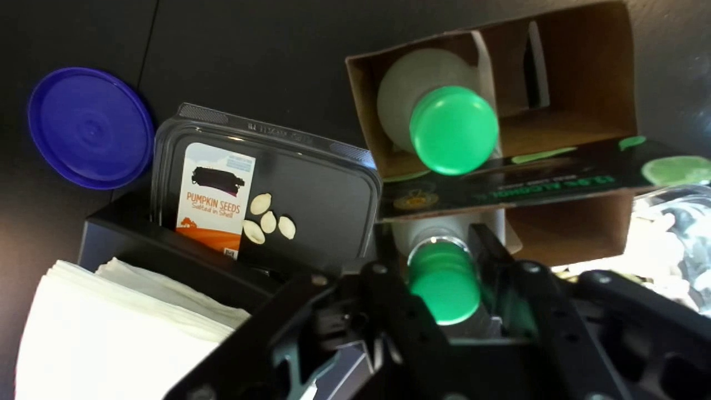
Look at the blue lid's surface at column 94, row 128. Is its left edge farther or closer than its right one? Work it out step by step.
Normal (right, down, forward): (-0.08, 0.34, -0.94)
Result: Farther.
